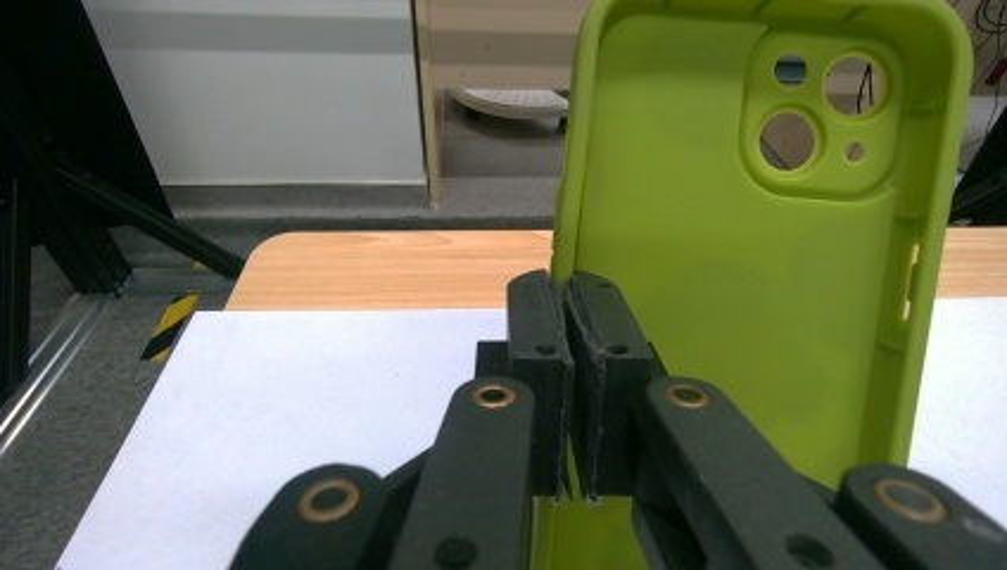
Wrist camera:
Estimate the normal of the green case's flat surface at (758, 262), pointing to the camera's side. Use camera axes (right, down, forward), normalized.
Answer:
(-0.01, 0.07, -1.00)
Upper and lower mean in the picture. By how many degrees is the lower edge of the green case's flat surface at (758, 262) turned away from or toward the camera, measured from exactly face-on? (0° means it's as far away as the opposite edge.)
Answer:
2° away
